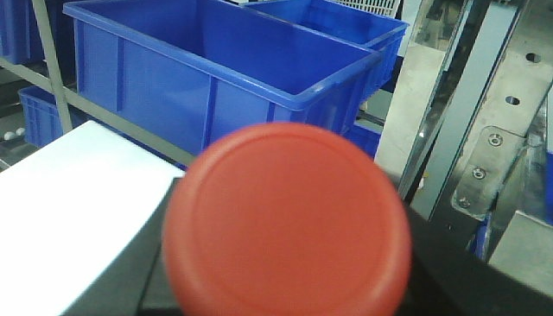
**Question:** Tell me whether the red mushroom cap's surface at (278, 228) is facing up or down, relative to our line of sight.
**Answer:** up

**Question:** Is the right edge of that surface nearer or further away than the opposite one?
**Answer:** further away

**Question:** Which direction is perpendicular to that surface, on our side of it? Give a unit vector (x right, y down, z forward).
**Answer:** [0.15, -0.47, -0.87]

